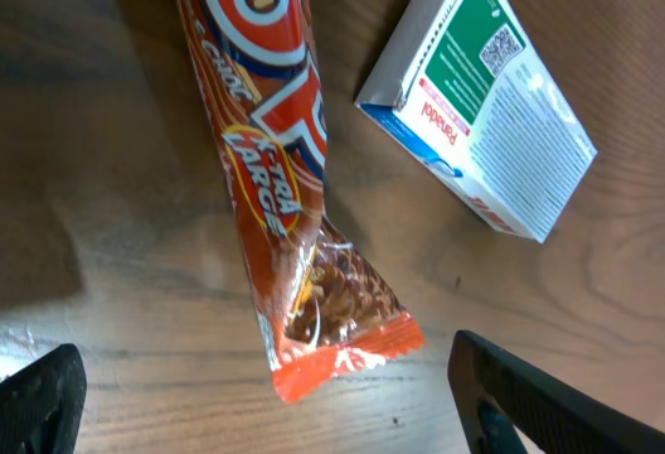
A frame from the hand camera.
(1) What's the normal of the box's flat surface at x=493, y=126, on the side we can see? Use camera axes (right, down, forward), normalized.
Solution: (0.61, 0.27, -0.75)
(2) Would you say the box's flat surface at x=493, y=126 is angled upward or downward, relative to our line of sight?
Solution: Down.
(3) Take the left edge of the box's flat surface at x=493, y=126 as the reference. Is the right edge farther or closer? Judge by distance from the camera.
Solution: Farther.
